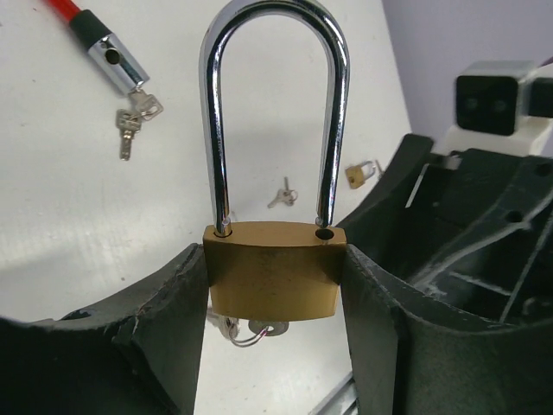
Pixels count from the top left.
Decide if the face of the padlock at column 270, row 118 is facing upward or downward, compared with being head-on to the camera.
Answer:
up
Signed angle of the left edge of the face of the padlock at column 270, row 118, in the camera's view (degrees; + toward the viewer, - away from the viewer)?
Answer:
46
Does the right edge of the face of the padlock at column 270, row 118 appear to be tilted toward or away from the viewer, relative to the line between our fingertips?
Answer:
away
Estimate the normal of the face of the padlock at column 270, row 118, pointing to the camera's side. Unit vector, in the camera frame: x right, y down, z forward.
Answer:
[0.70, -0.15, -0.70]
